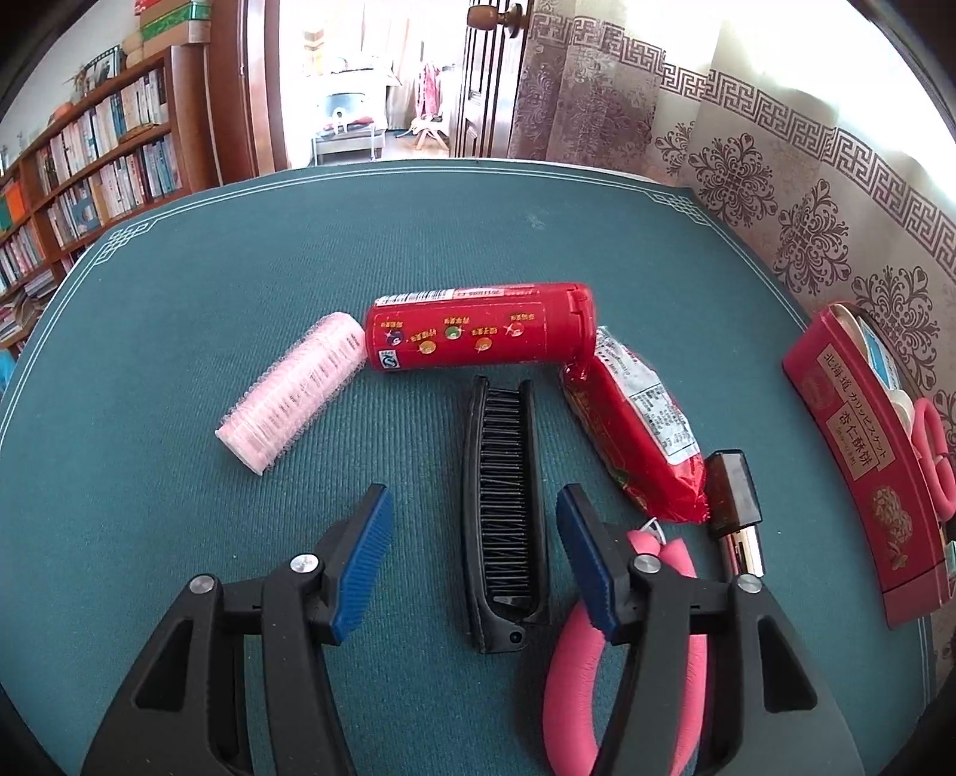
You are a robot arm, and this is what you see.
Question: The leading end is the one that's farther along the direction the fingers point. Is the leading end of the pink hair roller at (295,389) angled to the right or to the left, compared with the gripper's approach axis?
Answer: to the right

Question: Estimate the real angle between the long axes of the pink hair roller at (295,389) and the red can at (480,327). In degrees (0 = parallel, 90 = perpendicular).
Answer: 65°

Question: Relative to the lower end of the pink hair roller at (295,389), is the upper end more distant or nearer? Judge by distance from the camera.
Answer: more distant

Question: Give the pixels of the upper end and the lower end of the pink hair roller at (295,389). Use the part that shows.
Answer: (358,323) and (238,458)

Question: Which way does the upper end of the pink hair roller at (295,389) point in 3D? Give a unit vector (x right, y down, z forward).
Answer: (0.44, -0.70, 0.56)

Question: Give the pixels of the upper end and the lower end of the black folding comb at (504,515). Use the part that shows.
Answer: (499,376) and (507,652)

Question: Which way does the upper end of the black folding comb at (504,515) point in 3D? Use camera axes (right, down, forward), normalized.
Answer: (0.00, -0.79, 0.61)

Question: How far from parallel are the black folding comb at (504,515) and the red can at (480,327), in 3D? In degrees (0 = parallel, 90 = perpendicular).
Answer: 89°

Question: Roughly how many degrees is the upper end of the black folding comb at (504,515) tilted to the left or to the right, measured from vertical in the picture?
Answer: to the left by 2°

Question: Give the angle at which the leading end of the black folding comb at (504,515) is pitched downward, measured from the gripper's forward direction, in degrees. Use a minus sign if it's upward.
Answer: -39

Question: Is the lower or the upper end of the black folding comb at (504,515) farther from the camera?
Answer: the upper end

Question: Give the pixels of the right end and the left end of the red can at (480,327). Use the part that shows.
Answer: (595,321) and (365,338)

